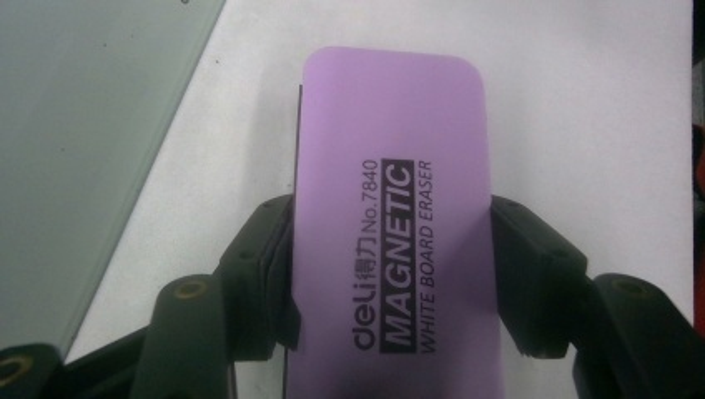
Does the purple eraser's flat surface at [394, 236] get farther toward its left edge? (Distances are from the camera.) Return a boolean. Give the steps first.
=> Normal (right, down, forward): (0.11, -0.20, -0.97)
Result: false
